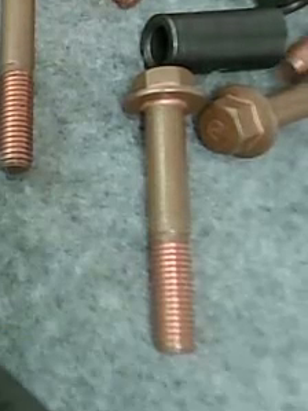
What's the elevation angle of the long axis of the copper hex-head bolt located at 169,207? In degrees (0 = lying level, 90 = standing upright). 5°
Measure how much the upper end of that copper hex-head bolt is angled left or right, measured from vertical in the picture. Left by 2°
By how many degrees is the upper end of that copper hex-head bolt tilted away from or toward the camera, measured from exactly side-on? Away from the camera by 14°
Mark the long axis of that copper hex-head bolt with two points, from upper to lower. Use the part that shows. 165,66 and 174,353
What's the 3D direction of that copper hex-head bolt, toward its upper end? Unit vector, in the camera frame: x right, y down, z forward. (-0.01, -0.97, 0.23)
